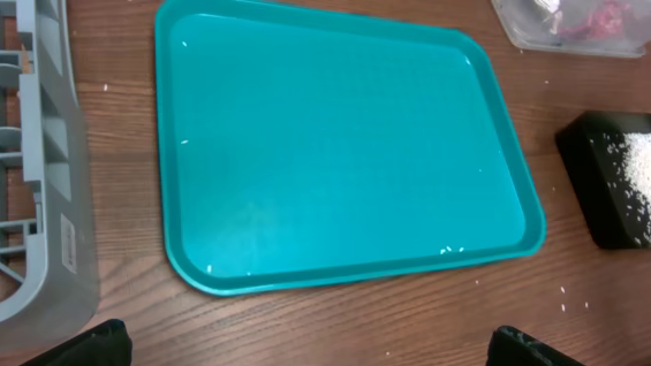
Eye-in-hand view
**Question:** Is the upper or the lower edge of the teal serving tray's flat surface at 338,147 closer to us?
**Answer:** Lower

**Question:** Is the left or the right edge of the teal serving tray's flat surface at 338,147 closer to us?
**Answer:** Left

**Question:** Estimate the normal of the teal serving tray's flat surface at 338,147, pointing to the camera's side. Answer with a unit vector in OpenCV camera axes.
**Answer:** [0.36, -0.38, -0.86]

